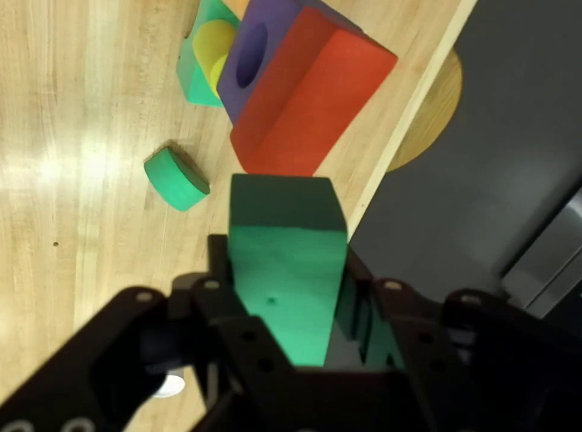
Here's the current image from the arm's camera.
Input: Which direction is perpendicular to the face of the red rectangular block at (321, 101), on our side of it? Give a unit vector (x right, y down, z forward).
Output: (0.29, 0.63, -0.72)
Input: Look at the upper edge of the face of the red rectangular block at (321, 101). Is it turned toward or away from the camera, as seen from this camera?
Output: Toward.
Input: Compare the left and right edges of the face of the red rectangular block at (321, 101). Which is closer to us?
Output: Left.
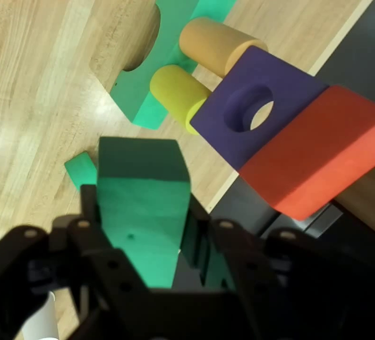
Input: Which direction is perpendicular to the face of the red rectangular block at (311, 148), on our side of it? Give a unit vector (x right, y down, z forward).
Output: (-0.56, -0.34, -0.75)
